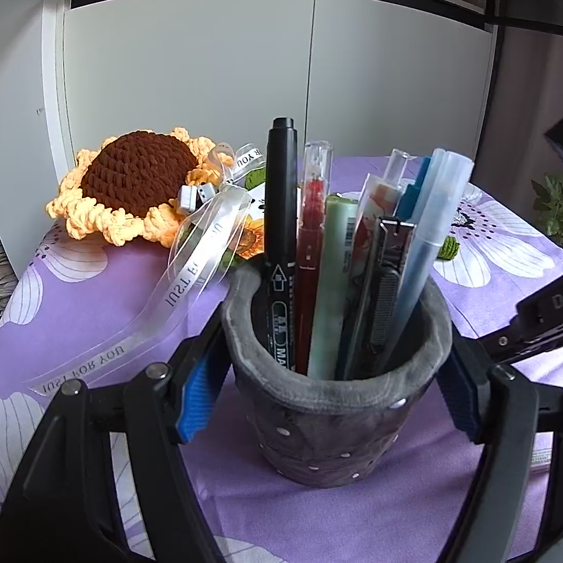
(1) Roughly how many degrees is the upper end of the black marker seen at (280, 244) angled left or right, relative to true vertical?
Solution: 1° right.
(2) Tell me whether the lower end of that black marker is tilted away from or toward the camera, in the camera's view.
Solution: Away.
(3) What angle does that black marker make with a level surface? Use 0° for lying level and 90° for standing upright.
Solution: 65°.
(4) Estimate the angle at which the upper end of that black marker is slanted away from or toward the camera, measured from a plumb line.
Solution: 25° away.
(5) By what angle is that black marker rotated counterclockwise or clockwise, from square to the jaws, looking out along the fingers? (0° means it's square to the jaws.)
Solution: 2° clockwise.
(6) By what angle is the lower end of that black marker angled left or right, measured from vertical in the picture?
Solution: 1° left.
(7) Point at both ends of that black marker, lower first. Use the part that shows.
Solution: (281, 369) and (285, 118)
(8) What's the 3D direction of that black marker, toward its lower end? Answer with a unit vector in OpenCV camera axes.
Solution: [-0.01, 0.96, 0.27]
